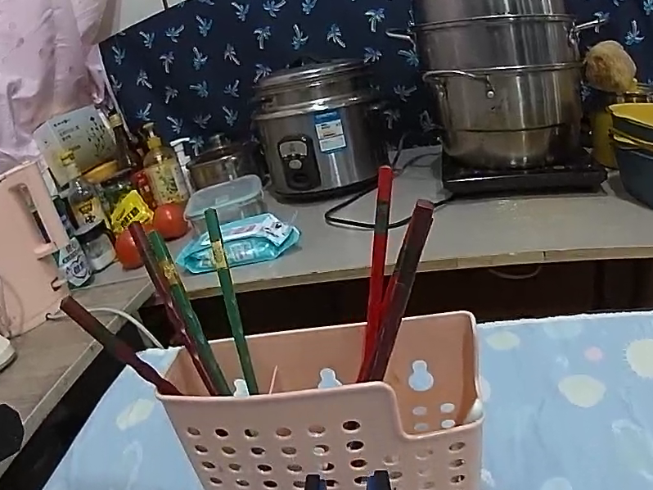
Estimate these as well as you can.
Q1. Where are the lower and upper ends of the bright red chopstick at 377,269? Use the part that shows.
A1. 368,372 and 386,165

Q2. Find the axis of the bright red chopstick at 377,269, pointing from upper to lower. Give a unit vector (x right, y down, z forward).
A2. x=-0.07, y=1.00, z=0.06

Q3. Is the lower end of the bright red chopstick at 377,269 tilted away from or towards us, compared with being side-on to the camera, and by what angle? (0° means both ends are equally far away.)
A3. Away by 6°

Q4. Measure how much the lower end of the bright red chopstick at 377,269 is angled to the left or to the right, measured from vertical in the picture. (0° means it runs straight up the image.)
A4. Left by 5°

